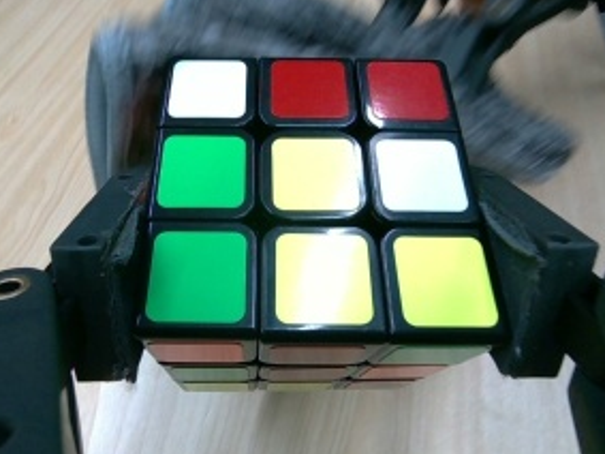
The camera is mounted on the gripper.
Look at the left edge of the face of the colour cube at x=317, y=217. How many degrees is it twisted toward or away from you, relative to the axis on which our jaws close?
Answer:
1° away from me.
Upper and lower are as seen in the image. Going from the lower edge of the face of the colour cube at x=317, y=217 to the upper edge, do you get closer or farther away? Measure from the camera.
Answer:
Farther away.
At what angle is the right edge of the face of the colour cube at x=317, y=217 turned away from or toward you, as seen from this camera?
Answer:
5° away from me.
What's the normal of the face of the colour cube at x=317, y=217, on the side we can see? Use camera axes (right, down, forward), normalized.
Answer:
[0.05, -0.46, -0.89]
